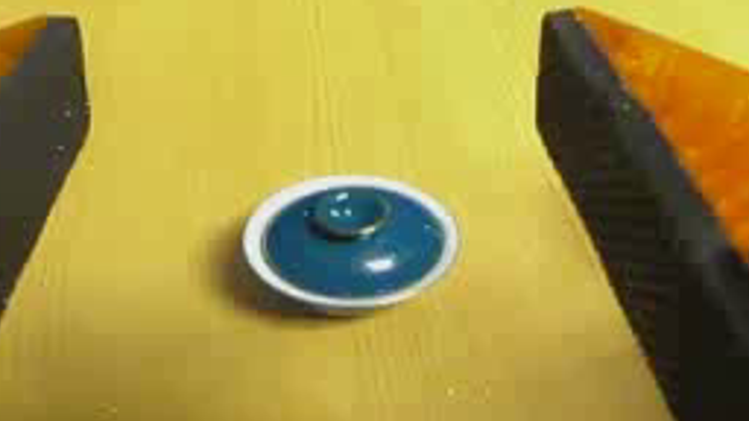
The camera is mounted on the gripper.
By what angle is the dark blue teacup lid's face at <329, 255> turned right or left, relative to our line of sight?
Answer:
2° left.
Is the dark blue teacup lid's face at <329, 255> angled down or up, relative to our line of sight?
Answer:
Up.
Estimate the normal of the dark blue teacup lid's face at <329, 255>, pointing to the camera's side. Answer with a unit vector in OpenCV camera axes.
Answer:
[0.00, -0.46, -0.89]
